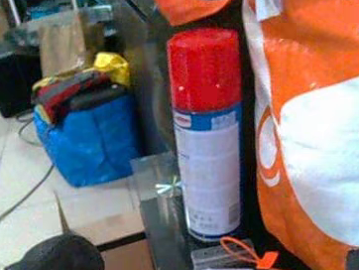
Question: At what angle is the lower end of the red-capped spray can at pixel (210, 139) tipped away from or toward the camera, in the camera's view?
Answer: Away by 26 degrees

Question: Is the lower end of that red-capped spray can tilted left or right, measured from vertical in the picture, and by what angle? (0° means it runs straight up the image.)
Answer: Right by 3 degrees

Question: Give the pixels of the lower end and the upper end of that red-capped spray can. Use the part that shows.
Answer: (216, 240) and (203, 27)

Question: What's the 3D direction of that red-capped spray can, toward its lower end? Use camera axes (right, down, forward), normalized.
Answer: (0.10, 0.91, 0.40)

